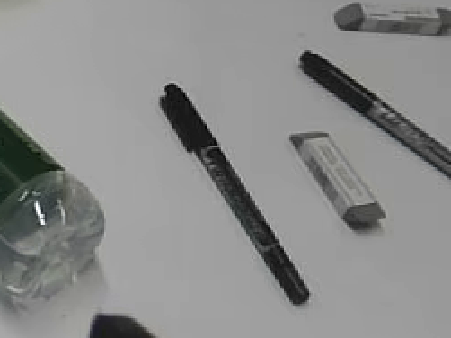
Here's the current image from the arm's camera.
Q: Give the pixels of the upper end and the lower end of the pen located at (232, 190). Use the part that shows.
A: (164, 86) and (305, 301)
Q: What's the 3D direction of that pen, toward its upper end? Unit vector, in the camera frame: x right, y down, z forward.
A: [-0.45, -0.74, 0.51]
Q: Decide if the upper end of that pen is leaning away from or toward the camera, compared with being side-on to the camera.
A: Away.
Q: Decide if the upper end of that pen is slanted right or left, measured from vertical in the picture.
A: Left.
